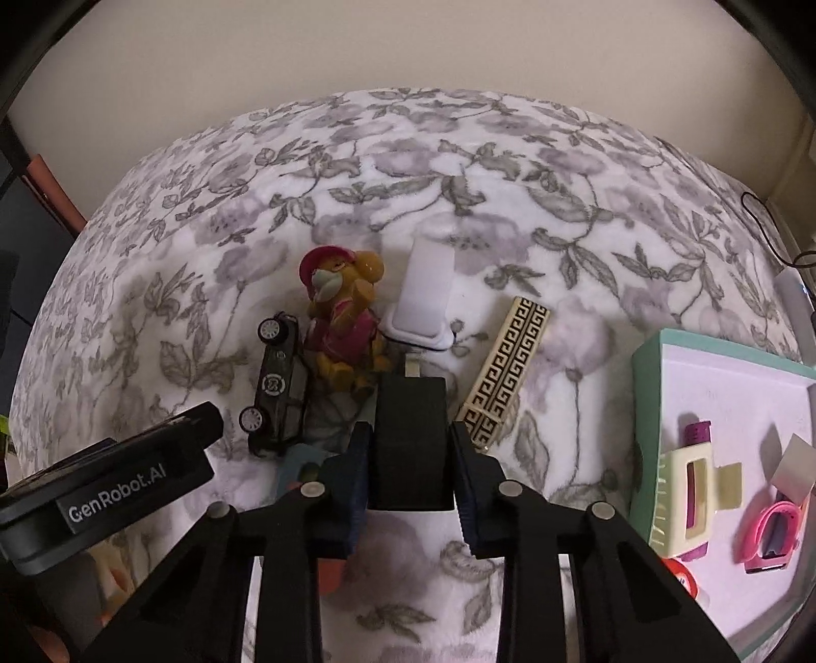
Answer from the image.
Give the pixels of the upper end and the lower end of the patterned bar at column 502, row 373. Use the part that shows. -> column 532, row 300 and column 468, row 444
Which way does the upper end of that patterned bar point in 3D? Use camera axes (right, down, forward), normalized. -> (0.48, -0.81, 0.34)
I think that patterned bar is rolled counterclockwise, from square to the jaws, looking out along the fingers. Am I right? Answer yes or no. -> no
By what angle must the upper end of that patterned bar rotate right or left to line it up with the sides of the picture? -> turn it left by 24°
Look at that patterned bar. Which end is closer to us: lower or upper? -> lower
